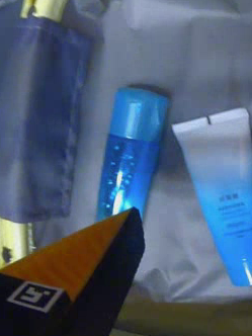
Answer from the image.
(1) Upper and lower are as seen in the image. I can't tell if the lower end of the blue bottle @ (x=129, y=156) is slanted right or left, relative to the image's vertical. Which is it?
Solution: left
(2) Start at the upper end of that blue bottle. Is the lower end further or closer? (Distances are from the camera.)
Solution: further
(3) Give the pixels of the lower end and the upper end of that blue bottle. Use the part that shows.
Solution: (x=118, y=223) and (x=143, y=89)
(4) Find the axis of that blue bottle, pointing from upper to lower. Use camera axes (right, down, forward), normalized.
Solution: [-0.16, 0.95, 0.27]
